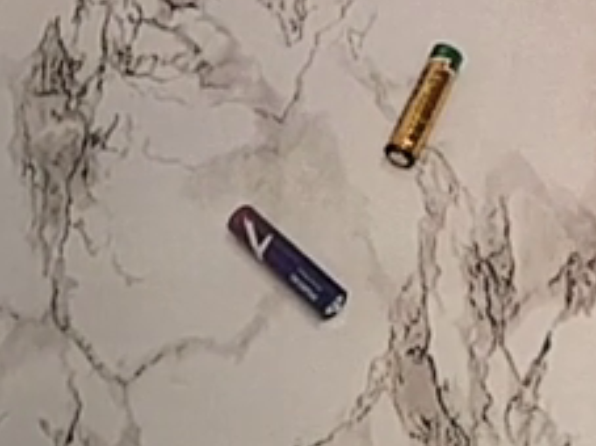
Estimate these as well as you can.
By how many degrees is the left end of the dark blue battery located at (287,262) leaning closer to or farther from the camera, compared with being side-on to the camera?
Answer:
25 degrees farther.
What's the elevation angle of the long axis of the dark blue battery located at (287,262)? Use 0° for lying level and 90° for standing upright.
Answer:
2 degrees.
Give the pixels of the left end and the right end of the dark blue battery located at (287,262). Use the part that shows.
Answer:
(232,213) and (341,312)
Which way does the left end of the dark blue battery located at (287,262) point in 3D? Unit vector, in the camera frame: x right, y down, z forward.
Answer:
x=-0.69, y=-0.58, z=0.44
